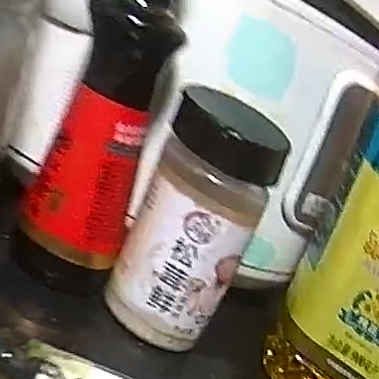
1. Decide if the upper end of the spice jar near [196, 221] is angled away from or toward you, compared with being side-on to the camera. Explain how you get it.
Ends: upper [239, 100]; lower [145, 340]
Axis, lower to upper (right, down, forward): x=0.39, y=-0.88, z=-0.28
Result: Toward
